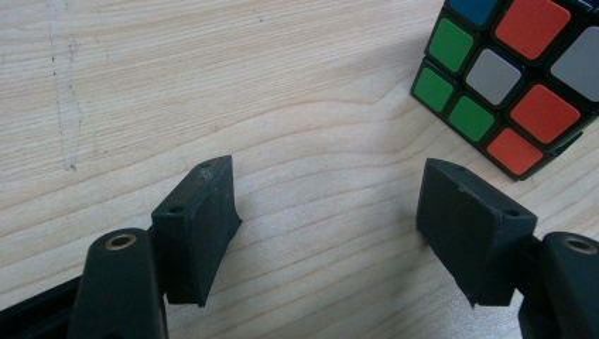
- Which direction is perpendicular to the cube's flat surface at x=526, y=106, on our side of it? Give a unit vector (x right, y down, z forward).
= x=-0.78, y=0.49, z=-0.39
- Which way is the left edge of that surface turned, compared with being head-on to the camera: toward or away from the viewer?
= away
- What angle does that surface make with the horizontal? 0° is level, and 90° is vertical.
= 86°
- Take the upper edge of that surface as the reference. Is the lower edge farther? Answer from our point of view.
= yes
